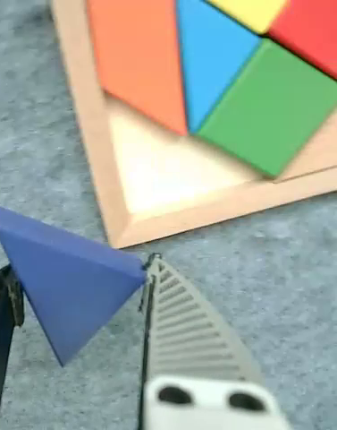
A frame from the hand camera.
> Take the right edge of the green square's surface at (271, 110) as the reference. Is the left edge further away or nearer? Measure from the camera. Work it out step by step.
Normal (right, down, forward): (0.23, 0.40, -0.89)
Result: Nearer
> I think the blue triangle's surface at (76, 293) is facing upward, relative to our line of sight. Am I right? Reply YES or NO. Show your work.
Normal (right, down, forward): (0.23, 0.49, -0.84)
Result: NO
